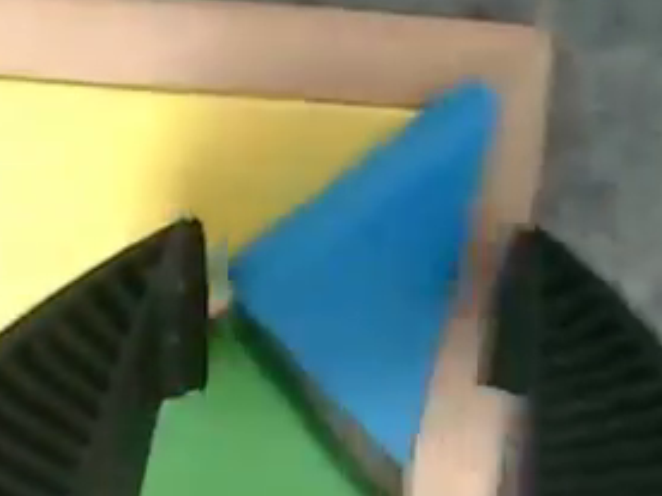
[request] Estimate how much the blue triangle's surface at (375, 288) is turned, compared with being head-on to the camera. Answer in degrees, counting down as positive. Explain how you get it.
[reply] Normal (right, down, forward): x=0.17, y=0.29, z=-0.94
Result: 19
